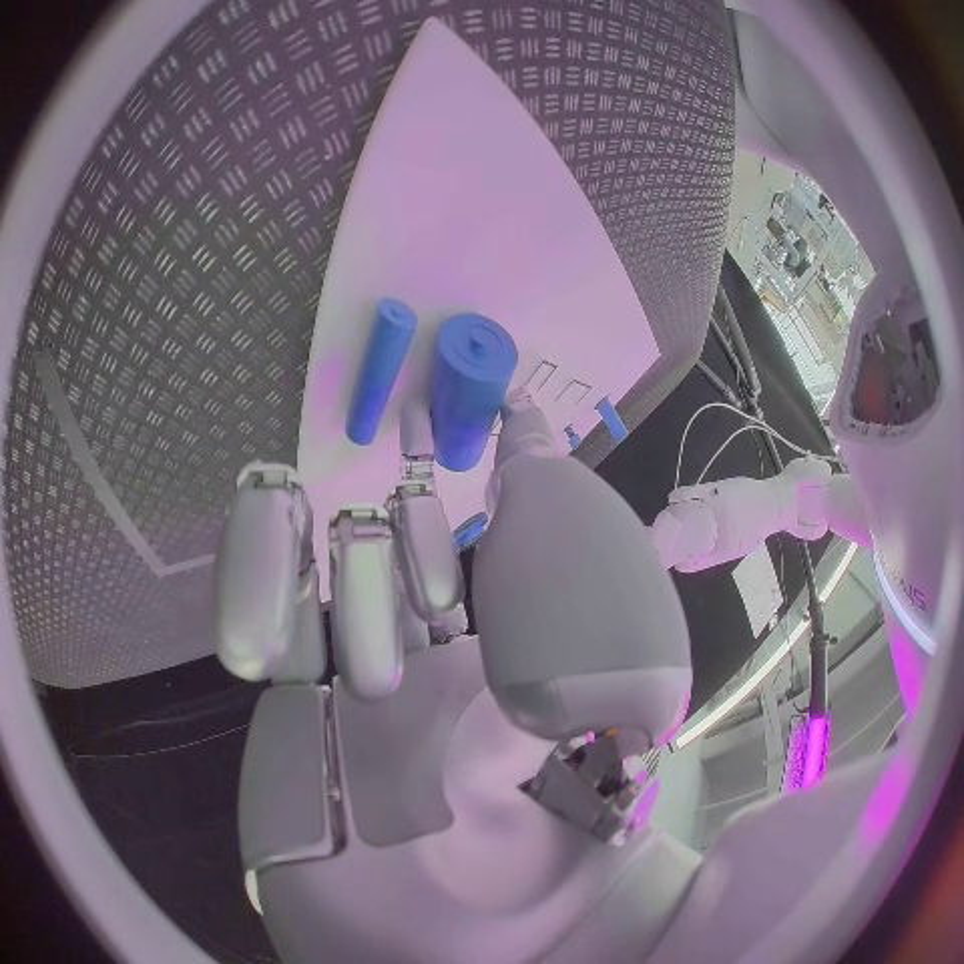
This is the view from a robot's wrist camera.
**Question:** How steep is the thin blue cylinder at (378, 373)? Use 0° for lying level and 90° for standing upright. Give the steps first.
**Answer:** Ends: upper (402, 303); lower (357, 444)
Axis, lower to upper (right, down, forward): (0.53, -0.56, -0.63)
Up: (0.50, 0.81, -0.30)
Result: 0 degrees

